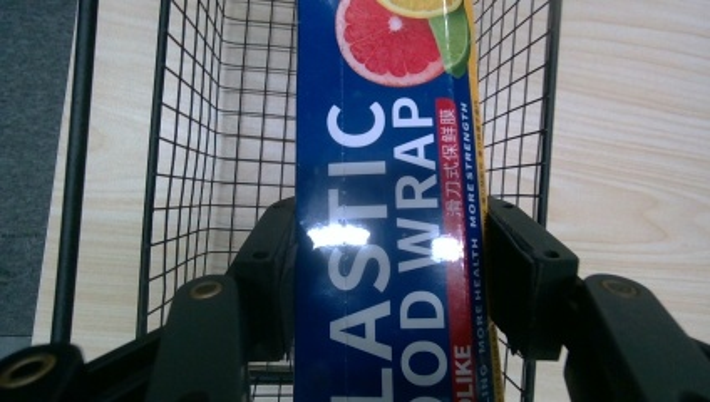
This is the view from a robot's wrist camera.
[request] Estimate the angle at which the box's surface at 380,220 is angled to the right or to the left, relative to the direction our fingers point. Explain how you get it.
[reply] Normal (right, down, forward): x=-0.01, y=-0.13, z=-0.99
Fingers: x=0.00, y=-0.30, z=0.95
Result: Left by 1 degree.
